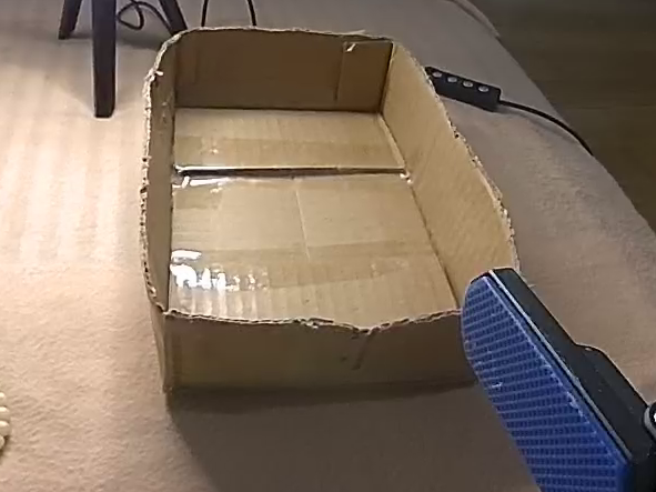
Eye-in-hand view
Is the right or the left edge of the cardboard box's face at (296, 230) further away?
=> right
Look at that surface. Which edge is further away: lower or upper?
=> upper
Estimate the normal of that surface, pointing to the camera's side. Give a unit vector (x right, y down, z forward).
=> x=0.15, y=-0.72, z=-0.68
